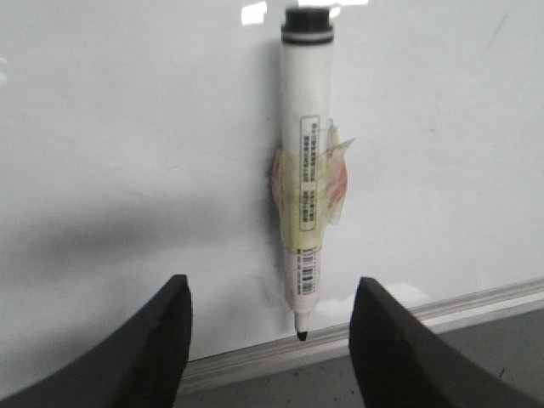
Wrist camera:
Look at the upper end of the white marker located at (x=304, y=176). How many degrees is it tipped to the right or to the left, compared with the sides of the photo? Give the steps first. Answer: Ends: upper (x=308, y=7); lower (x=301, y=340)
Result: to the right by 1 degree
